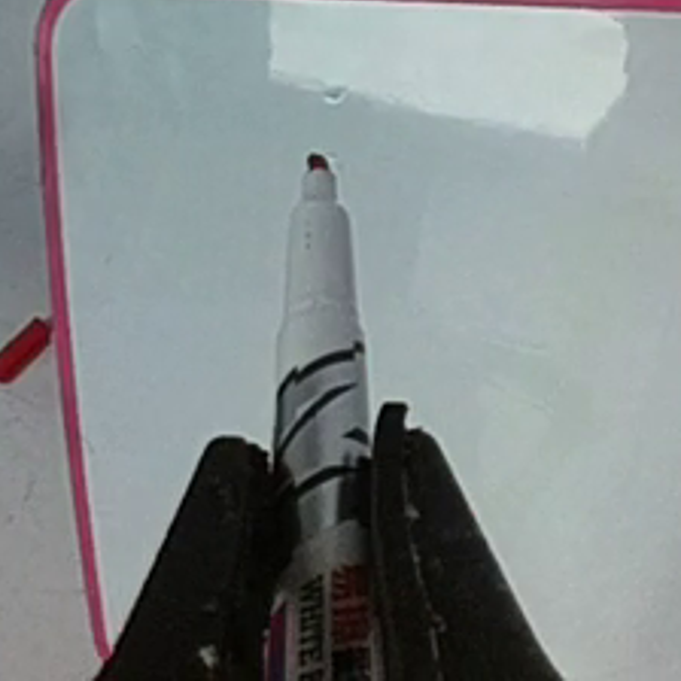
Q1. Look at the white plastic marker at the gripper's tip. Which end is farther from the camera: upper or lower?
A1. the upper end

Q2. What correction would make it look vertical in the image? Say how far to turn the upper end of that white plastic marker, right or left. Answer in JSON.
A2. {"turn": "left", "degrees": 1}

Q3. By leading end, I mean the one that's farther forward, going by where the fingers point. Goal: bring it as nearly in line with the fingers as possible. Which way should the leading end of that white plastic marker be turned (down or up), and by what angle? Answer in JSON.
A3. {"turn": "up", "degrees": 5}

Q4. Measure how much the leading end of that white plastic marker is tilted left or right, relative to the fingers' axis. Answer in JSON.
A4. {"direction": "right", "degrees": 1}

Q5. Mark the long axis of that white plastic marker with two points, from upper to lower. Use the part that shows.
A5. (327,156) and (320,680)

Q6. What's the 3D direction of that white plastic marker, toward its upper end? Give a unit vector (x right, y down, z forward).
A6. [-0.01, -0.68, 0.73]

